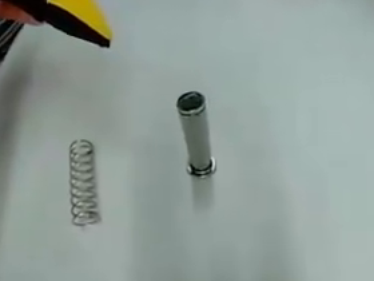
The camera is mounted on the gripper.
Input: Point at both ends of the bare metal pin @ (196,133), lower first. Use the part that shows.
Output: (203,176) and (189,91)
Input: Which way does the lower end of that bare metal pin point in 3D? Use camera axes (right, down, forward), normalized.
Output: (0.13, 0.54, 0.83)
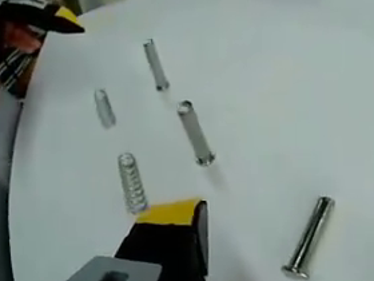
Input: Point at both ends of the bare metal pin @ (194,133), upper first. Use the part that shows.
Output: (182,101) and (208,165)
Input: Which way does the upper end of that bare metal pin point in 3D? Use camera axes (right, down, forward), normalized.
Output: (-0.29, -0.66, -0.69)
